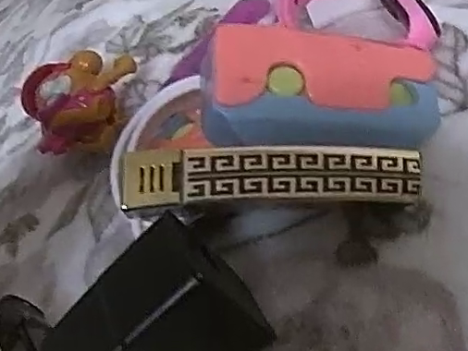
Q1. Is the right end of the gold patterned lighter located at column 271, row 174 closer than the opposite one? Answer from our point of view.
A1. No.

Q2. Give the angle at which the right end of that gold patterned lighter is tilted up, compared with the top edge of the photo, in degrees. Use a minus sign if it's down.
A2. 1

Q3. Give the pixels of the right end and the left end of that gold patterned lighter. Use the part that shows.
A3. column 422, row 180 and column 120, row 183

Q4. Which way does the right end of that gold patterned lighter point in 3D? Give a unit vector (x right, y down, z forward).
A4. [1.00, 0.00, 0.08]

